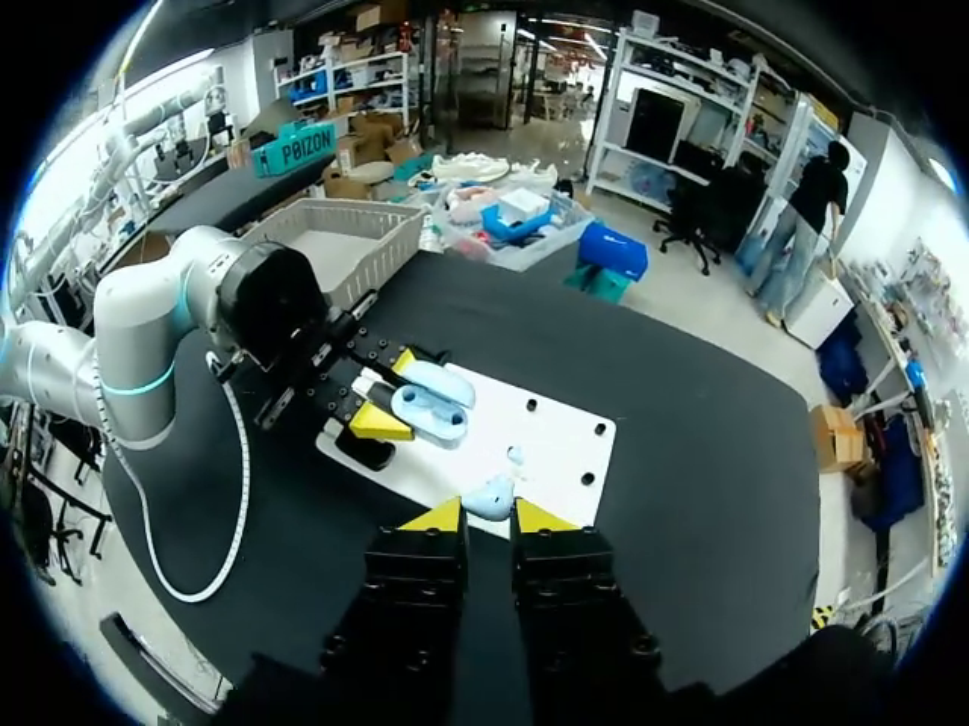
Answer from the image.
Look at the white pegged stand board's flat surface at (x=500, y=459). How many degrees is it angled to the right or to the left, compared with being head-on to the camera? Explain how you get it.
Normal (right, down, forward): [0.04, -0.60, -0.80]
Result: 5 degrees right
